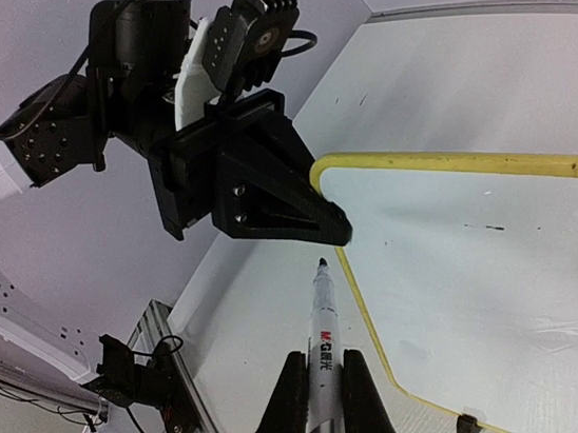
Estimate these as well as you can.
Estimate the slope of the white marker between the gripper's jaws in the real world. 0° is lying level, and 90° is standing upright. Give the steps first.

Ends: upper 323,258; lower 326,432
Axis, lower to upper (right, down, forward): [0.08, -0.39, 0.92]
Up: [-0.69, -0.44, -0.58]
Result: 25°

